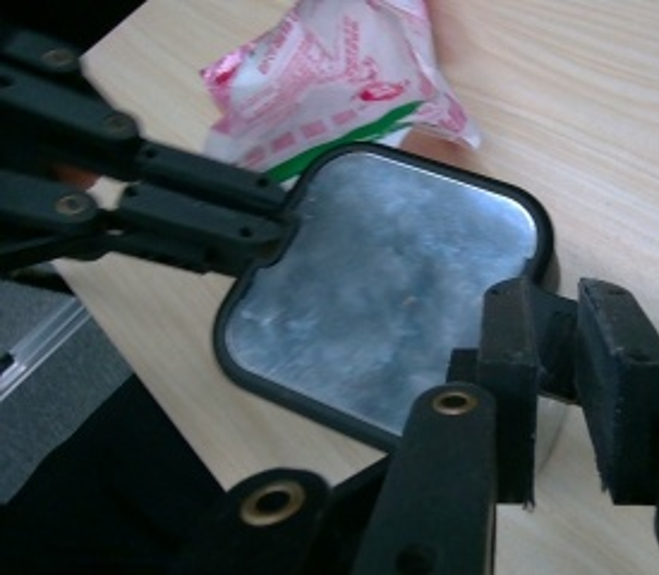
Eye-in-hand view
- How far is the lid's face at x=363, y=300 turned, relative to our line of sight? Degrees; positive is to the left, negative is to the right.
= 18
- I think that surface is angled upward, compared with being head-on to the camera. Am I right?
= Yes
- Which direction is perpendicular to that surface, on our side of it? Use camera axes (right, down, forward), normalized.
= (-0.33, -0.39, -0.86)
